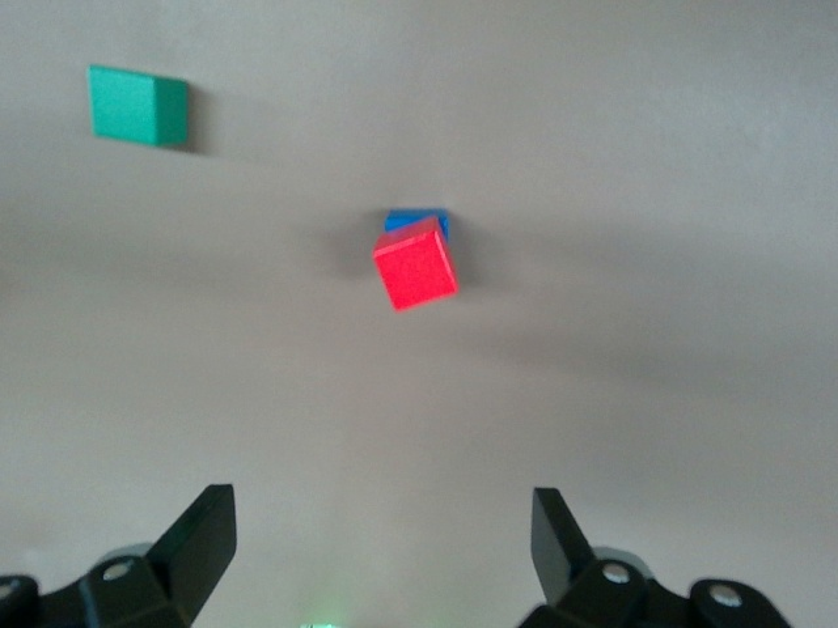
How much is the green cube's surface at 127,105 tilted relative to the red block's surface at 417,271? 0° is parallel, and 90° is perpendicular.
6°
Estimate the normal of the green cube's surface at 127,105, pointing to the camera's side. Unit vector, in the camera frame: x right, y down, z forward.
[0.03, 0.37, -0.93]
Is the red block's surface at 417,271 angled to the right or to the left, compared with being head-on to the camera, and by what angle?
left by 5°
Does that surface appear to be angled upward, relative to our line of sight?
nope
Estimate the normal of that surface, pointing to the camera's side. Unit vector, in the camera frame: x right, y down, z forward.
[-0.07, 0.39, -0.92]
